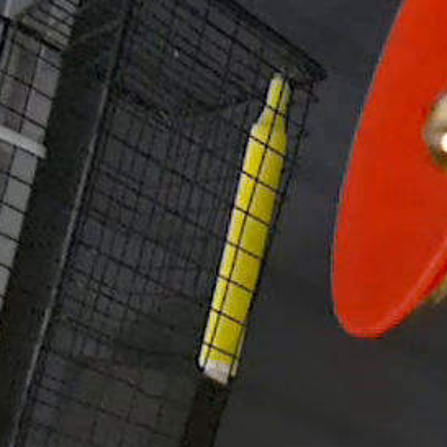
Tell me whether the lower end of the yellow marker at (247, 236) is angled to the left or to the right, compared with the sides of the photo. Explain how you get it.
Ends: lower (212, 379); upper (285, 79)
Result: To the left
